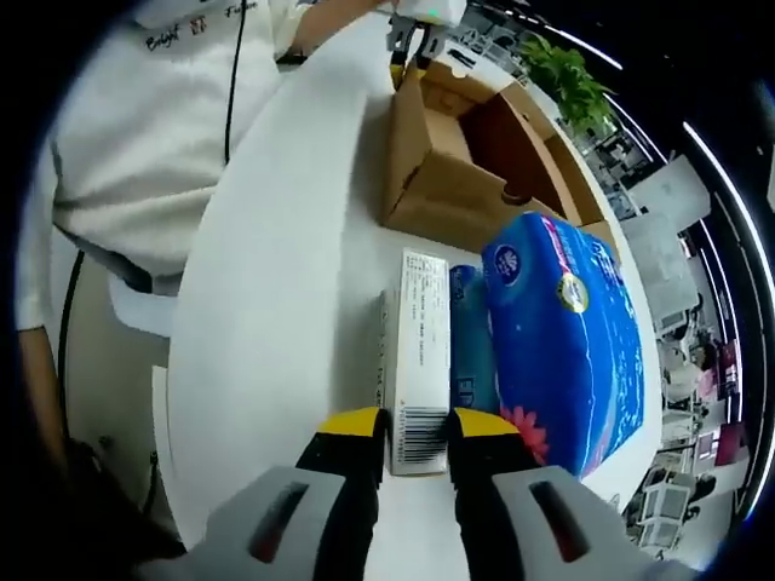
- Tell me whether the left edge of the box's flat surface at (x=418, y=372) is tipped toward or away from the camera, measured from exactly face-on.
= toward
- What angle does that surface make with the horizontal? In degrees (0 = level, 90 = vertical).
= 13°
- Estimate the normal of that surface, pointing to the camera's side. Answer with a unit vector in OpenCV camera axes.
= (0.14, -0.33, -0.93)
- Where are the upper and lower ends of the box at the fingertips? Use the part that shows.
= (x=425, y=250) and (x=416, y=476)
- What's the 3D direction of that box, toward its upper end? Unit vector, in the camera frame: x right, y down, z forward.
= (0.08, -0.94, 0.34)
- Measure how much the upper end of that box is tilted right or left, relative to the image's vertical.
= right by 2°
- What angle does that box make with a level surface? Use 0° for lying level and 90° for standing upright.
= 3°
